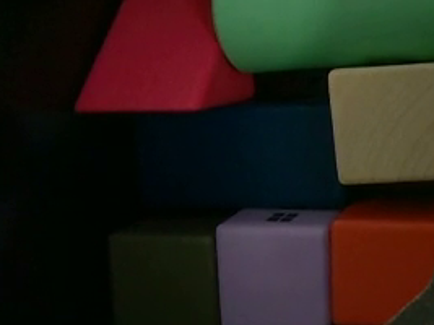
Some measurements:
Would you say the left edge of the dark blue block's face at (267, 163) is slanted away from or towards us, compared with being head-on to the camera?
Away

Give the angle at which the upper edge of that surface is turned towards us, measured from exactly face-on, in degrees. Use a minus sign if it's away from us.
12

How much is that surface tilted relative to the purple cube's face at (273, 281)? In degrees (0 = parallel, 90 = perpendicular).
1 deg

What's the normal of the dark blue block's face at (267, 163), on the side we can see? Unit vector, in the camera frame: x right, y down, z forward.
x=-0.50, y=0.19, z=-0.84

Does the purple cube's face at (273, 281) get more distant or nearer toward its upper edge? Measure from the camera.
Nearer

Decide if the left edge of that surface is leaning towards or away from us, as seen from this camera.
Away

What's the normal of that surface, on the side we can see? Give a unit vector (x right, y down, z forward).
x=-0.49, y=0.19, z=-0.85

